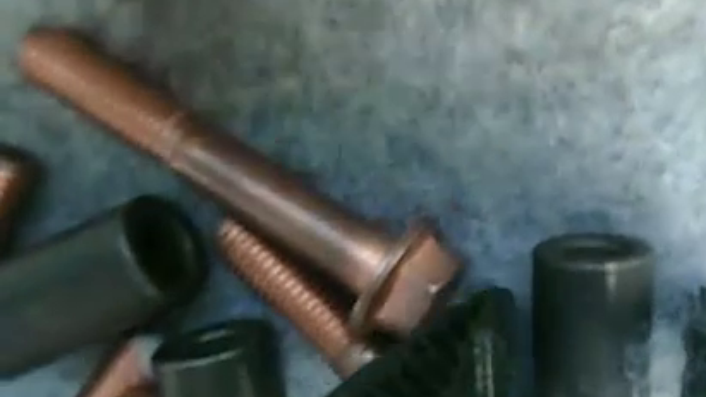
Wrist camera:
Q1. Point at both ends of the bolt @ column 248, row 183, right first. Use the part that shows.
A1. column 436, row 305 and column 24, row 37

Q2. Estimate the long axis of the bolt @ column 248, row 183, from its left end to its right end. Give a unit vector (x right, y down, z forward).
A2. x=0.80, y=0.54, z=-0.27

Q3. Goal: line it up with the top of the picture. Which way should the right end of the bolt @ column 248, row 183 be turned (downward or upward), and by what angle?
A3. Turn it 33° upward.

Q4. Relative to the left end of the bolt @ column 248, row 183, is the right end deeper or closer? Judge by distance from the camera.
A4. Closer.

